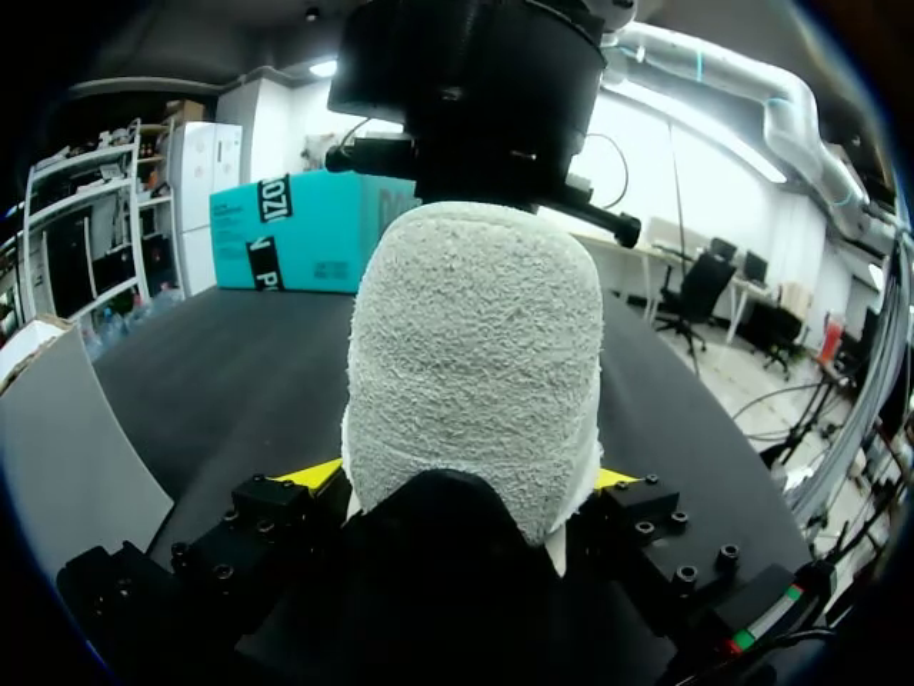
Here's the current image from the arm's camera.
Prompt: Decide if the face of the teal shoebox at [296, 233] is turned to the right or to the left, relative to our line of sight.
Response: Left.

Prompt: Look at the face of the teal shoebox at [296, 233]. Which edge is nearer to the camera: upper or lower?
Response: Upper.

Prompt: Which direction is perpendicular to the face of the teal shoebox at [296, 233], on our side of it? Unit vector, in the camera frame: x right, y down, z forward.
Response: [-0.10, 0.46, -0.88]

